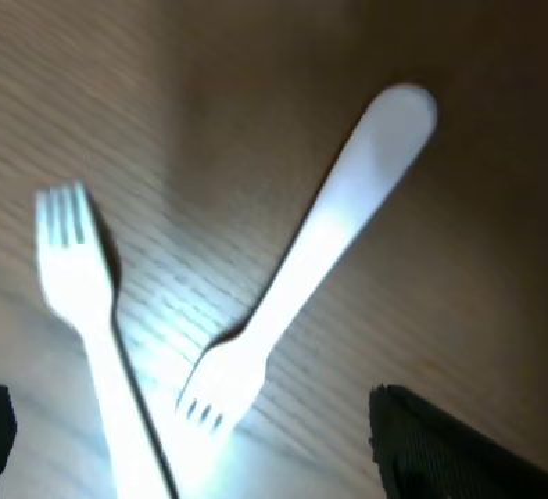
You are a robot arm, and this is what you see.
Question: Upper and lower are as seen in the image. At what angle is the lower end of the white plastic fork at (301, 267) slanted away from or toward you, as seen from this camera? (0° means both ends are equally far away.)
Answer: 10° away.

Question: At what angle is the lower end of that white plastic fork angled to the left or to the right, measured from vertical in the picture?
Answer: 33° left.

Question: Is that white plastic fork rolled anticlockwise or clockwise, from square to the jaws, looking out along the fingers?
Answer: Clockwise.

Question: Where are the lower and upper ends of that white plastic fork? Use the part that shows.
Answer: (192, 431) and (419, 88)

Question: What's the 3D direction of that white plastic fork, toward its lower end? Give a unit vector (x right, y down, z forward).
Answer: [-0.53, 0.84, 0.14]

